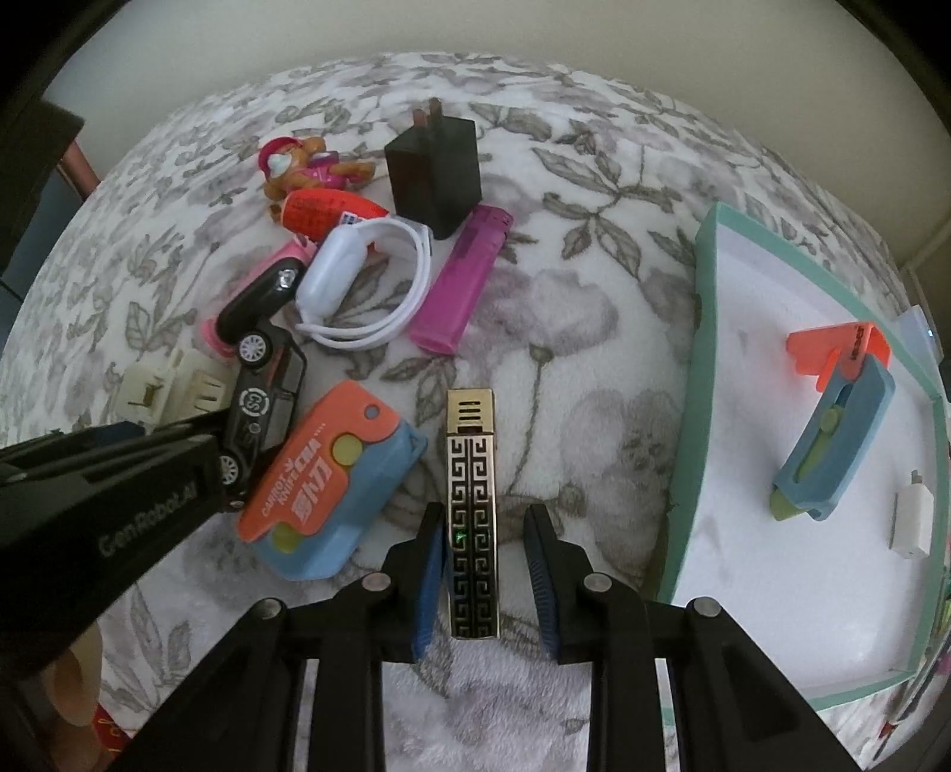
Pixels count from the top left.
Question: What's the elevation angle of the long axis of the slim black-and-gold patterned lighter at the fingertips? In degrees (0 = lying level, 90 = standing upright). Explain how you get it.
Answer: Ends: upper x=471, y=388; lower x=472, y=638
Axis, lower to upper (right, down, forward): x=0.00, y=-0.94, z=0.35
Up: x=-0.02, y=-0.37, z=-0.93
Result: 1 deg

